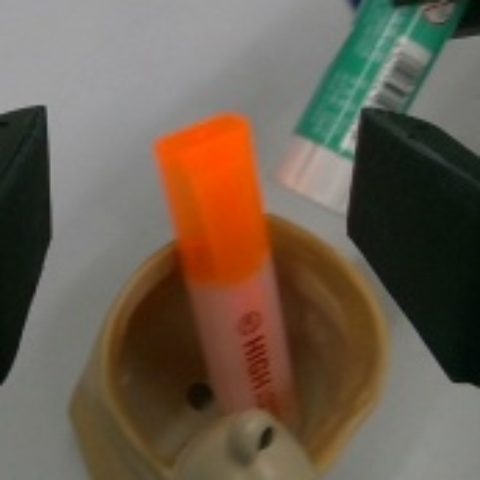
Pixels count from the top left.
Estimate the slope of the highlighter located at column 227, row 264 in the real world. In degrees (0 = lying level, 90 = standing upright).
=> 52°.
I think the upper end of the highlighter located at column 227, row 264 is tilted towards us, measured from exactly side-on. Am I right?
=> Yes.
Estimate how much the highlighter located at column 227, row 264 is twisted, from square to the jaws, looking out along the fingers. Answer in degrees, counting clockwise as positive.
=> -13
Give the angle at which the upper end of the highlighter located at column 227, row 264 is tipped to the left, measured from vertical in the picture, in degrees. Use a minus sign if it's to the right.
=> 12
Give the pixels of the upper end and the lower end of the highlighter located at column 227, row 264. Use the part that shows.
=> column 196, row 119 and column 261, row 424
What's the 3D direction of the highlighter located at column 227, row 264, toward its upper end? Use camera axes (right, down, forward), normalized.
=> (-0.15, -0.81, -0.57)
